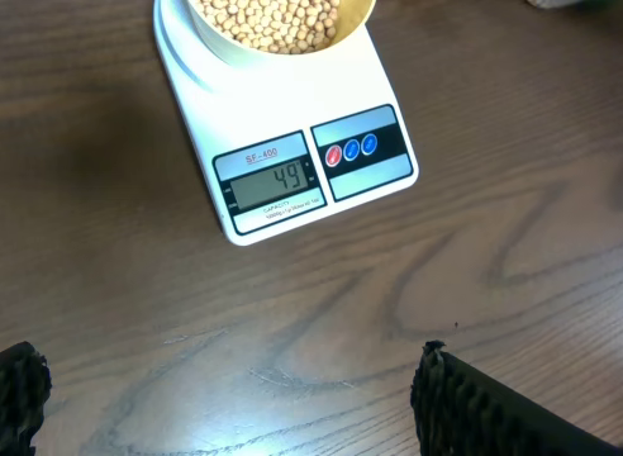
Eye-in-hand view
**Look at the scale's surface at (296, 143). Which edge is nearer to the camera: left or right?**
the left edge

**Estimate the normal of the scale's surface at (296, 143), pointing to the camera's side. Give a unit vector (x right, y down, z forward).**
x=0.36, y=-0.06, z=-0.93

